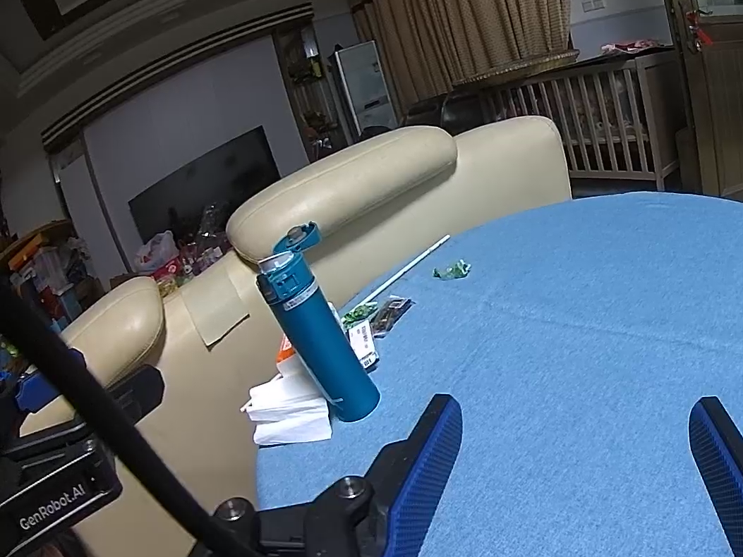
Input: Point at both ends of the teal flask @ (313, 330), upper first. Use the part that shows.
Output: (268, 239) and (366, 416)
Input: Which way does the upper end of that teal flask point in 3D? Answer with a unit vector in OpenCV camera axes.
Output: (-0.39, -0.86, -0.34)
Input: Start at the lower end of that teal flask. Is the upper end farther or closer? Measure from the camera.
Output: closer
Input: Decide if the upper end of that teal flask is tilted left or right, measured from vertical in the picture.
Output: left
